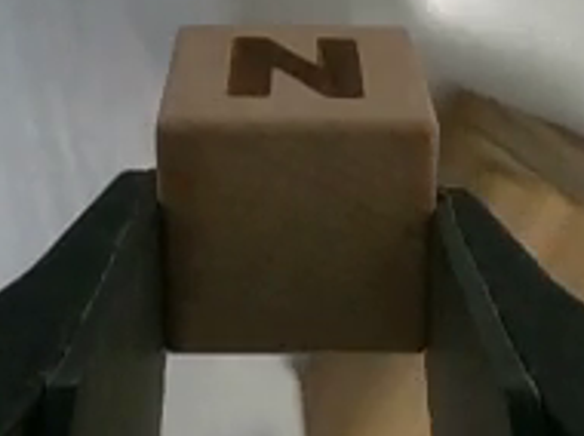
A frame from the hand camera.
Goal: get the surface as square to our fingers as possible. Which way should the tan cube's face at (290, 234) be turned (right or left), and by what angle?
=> 0 degrees.
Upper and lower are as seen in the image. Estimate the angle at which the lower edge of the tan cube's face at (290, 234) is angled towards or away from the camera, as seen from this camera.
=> Away from the camera by 30 degrees.
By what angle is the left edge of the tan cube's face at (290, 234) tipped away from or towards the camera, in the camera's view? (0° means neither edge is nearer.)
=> 0 degrees.
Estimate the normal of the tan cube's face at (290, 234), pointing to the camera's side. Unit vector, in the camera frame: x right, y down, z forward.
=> x=0.00, y=0.48, z=-0.88
